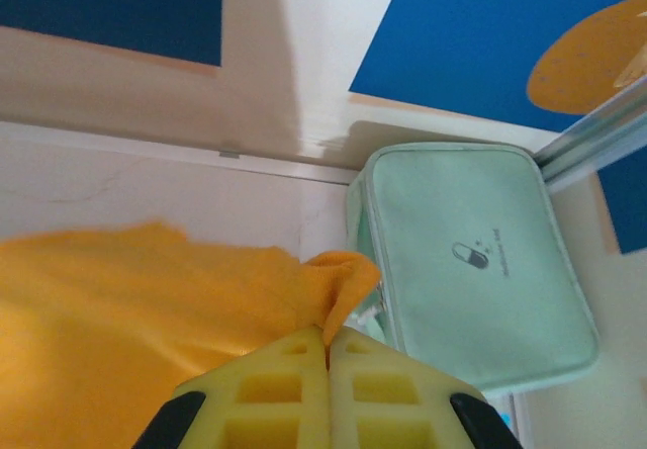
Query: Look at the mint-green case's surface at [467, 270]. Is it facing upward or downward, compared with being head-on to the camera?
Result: upward
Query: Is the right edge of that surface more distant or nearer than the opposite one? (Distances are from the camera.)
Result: more distant
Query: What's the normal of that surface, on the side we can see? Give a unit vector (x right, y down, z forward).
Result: (0.23, -0.33, -0.92)
